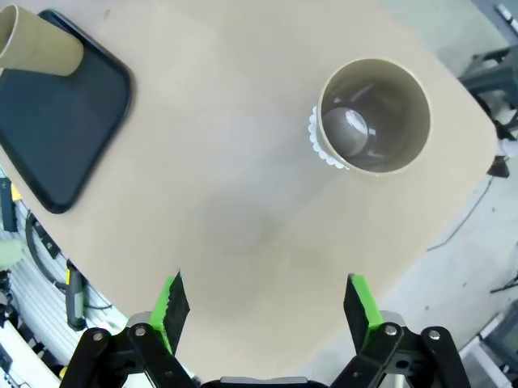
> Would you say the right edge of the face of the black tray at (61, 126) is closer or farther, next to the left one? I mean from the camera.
Closer
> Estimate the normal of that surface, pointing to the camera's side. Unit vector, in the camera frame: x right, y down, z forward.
(-0.13, 0.13, -0.98)
